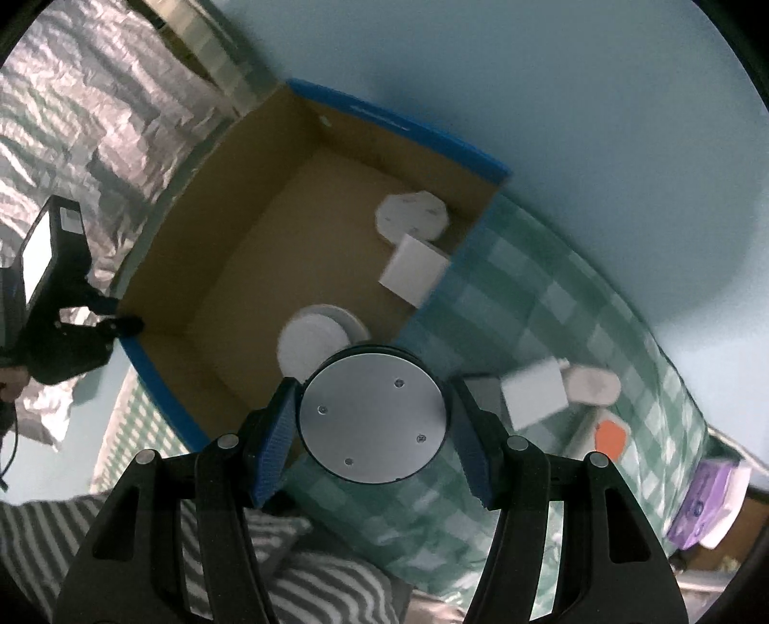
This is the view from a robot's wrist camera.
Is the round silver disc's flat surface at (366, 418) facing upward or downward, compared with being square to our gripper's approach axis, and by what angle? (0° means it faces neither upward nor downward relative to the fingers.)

16 degrees up.

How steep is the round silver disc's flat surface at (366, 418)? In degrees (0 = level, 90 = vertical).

10 degrees.

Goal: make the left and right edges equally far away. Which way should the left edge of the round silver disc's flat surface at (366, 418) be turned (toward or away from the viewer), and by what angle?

Turn it 4 degrees toward the viewer.

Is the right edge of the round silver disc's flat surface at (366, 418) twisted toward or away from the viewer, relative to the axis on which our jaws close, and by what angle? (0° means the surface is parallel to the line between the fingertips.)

2 degrees toward.

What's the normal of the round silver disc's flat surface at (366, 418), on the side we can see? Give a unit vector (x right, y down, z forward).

x=0.00, y=-0.02, z=-1.00

